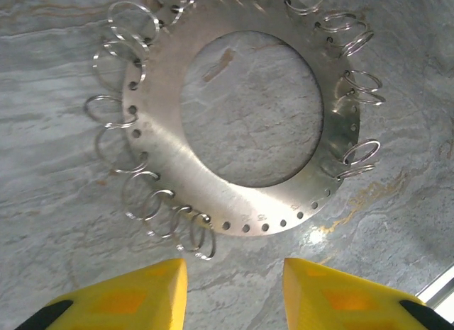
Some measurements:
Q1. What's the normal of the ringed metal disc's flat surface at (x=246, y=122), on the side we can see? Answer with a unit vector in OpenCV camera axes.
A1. x=0.29, y=-0.02, z=-0.96

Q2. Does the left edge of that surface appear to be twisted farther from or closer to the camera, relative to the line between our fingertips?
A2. Closer to the camera

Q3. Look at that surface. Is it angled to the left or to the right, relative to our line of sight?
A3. To the right

